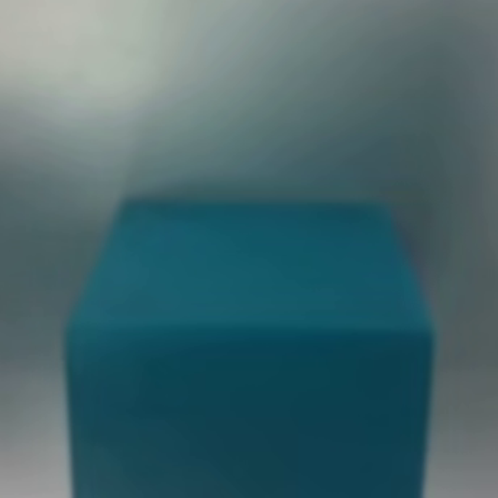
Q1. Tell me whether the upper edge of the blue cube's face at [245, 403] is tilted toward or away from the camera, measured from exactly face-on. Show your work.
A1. Normal (right, down, forward): x=0.05, y=0.30, z=-0.95
Result: Toward.

